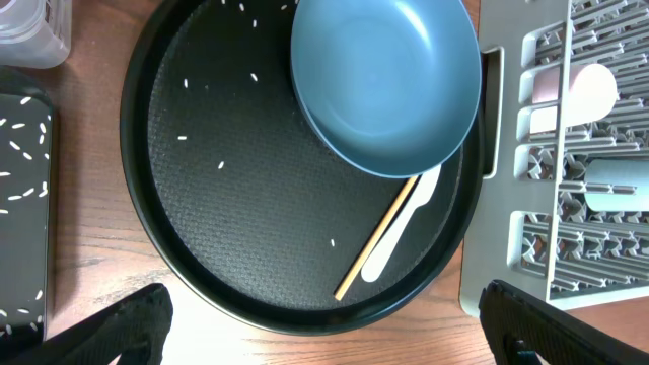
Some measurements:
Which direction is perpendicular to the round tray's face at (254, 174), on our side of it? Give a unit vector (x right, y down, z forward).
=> [0.41, 0.03, -0.91]
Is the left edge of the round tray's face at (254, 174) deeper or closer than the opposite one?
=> Closer.
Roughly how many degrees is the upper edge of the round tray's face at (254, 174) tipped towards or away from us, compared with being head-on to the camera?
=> 0°.
